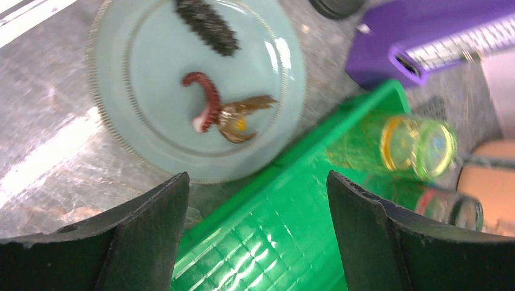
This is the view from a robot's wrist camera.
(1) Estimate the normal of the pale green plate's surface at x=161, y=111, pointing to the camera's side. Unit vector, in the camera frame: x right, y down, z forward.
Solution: x=0.41, y=0.15, z=-0.90
